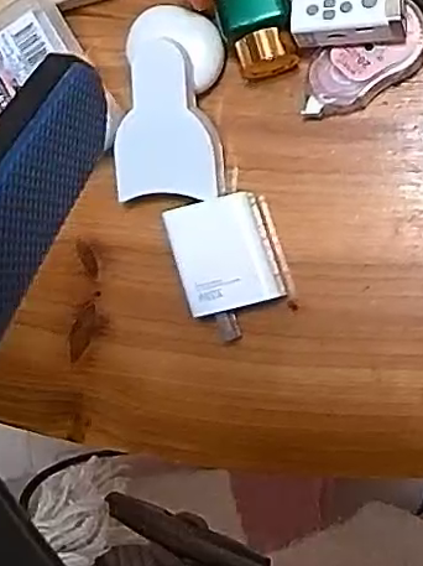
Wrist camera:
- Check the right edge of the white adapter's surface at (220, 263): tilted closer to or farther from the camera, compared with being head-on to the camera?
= closer to the camera
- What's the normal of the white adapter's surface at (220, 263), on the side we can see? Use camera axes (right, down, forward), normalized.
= (-0.25, 0.02, -0.97)
